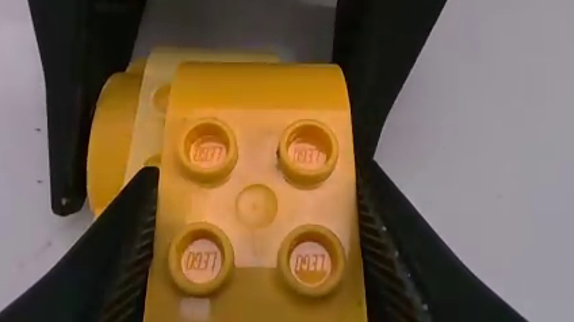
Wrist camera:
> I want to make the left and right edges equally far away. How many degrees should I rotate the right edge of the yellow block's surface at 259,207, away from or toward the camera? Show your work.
Normal (right, down, forward): x=0.05, y=-0.23, z=-0.97
Result: 0 degrees
